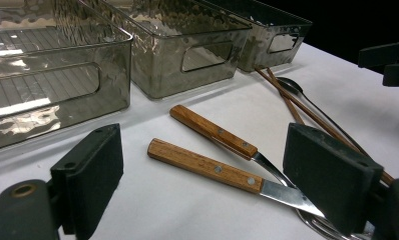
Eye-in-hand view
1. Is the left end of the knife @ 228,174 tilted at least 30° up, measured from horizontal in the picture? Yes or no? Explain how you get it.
Ends: left 149,146; right 325,209
Result: no
